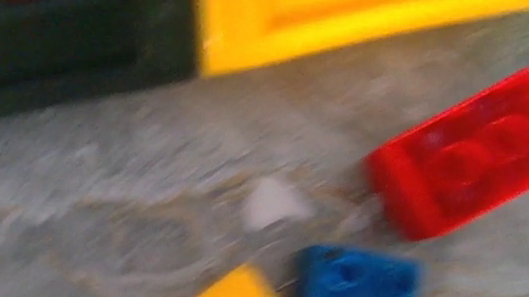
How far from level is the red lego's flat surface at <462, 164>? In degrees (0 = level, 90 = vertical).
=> 3°
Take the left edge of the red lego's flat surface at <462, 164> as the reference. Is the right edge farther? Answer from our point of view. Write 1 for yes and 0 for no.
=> 1
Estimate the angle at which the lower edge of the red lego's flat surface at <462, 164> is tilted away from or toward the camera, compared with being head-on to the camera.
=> 14° toward
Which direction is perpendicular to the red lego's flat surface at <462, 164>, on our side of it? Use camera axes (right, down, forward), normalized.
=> [0.26, -0.26, -0.93]
